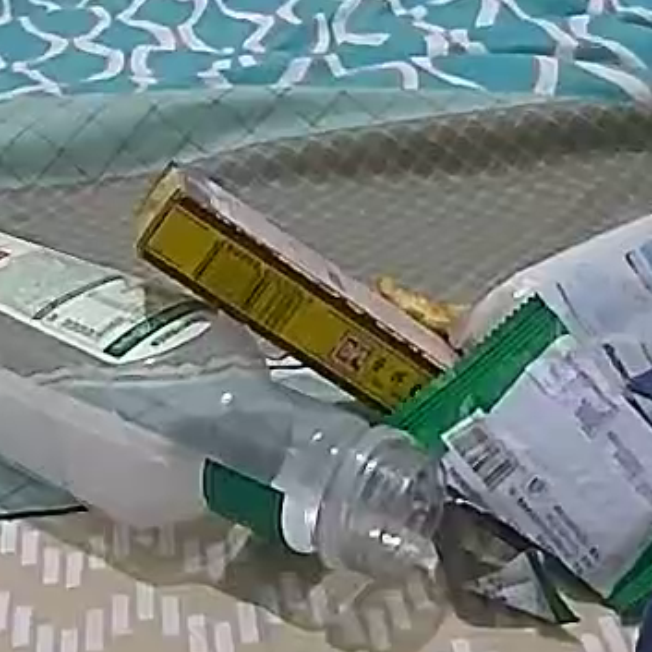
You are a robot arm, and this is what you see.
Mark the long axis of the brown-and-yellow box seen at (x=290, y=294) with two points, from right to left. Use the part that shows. (x=430, y=393) and (x=149, y=195)
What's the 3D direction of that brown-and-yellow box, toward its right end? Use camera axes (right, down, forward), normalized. [0.79, 0.55, 0.28]
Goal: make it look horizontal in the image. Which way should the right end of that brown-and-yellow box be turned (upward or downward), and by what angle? Turn it 35 deg up.
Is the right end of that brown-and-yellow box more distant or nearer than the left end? More distant.
